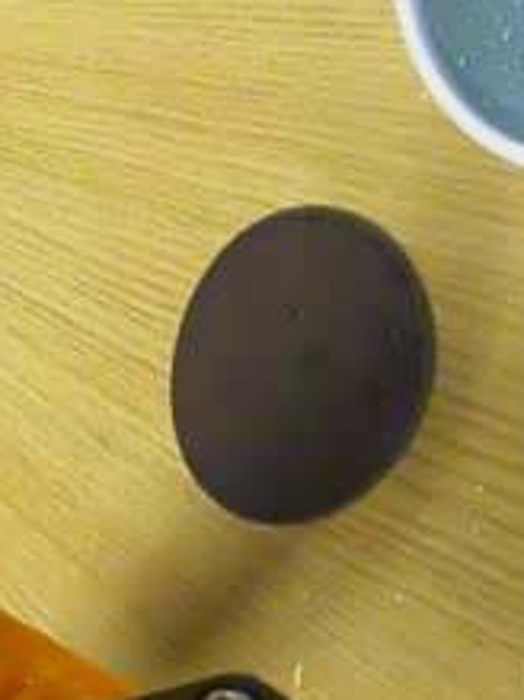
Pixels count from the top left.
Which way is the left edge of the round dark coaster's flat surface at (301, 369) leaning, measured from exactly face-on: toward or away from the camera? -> Away
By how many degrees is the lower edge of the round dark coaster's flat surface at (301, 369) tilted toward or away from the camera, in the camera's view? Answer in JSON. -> {"direction": "toward", "degrees": 2}
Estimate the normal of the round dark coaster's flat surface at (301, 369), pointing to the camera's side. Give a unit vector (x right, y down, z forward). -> x=-0.62, y=-0.05, z=-0.78
